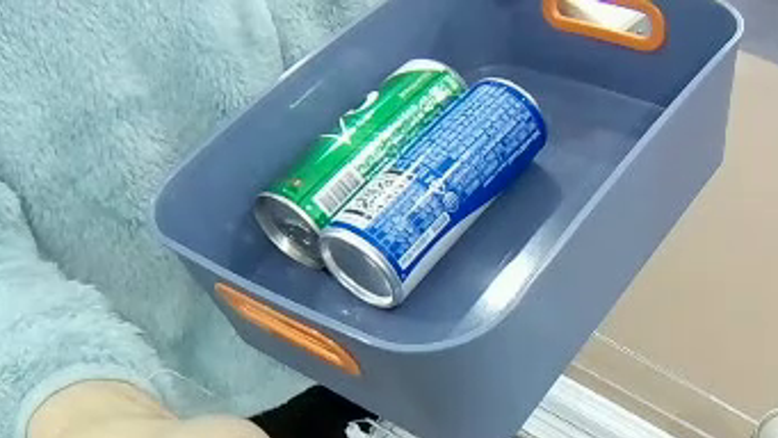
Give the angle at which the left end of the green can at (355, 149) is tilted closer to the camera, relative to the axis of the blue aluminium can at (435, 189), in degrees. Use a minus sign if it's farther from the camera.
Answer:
0
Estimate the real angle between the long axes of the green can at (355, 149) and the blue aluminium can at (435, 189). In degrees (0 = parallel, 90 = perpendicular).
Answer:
2 deg.
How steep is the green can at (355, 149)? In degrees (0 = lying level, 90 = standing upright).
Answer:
1 deg.
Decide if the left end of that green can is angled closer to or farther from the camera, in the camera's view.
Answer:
Closer.
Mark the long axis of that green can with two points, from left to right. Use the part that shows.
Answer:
(268, 238) and (446, 63)
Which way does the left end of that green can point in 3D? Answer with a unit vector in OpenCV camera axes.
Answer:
x=-0.59, y=0.66, z=-0.46
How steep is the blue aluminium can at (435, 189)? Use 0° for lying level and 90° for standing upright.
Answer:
1 deg.
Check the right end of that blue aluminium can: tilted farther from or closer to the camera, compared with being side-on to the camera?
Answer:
Farther.
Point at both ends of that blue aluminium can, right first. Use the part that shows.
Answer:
(532, 98) and (341, 283)
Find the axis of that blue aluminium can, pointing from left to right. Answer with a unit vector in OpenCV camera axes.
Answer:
x=0.62, y=-0.63, z=0.46
